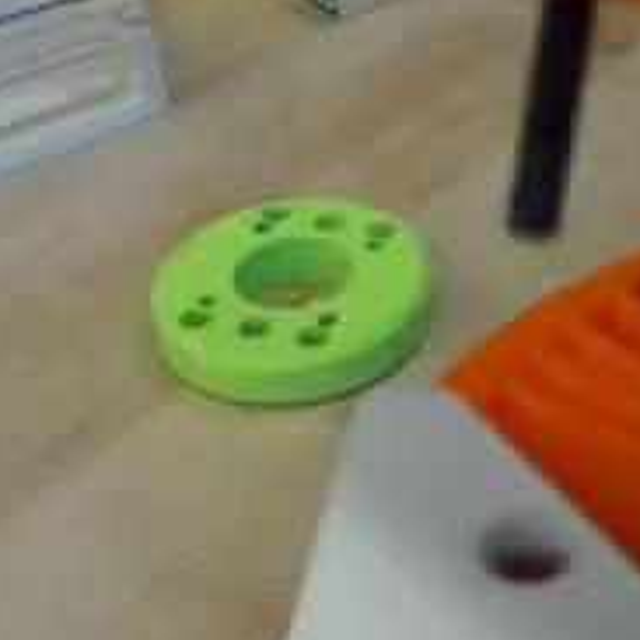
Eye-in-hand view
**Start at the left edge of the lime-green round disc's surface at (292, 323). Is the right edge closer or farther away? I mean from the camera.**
Closer

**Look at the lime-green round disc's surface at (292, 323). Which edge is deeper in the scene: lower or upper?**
Upper

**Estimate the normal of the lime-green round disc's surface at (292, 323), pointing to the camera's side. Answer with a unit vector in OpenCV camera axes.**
x=-0.13, y=-0.75, z=-0.65

